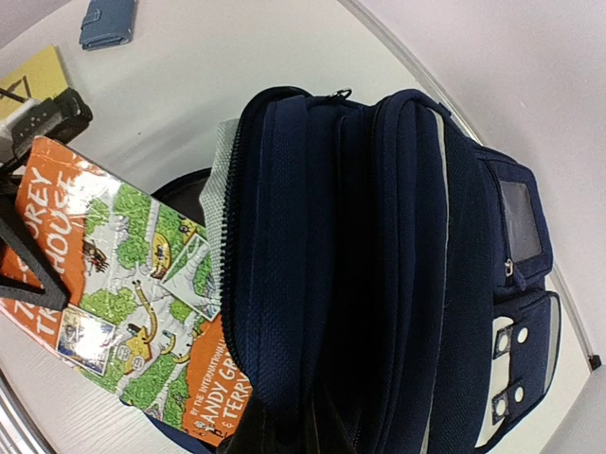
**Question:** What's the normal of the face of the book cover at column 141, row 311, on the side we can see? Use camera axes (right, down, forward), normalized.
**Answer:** [0.20, 0.07, -0.98]

